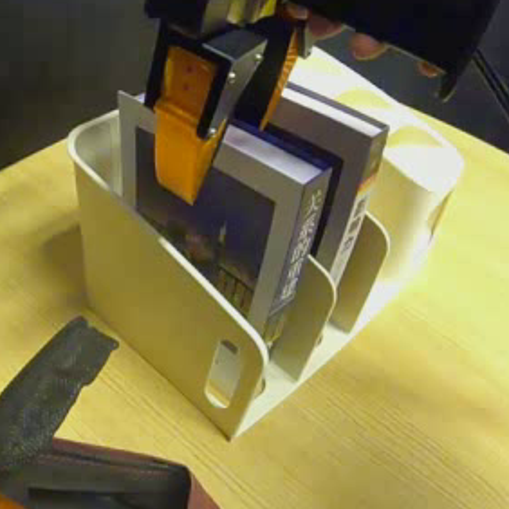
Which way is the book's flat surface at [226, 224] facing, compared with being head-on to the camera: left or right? Left
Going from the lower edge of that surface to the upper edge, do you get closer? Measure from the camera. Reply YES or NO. YES
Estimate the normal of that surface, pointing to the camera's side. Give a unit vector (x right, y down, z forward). (-0.63, 0.41, -0.66)
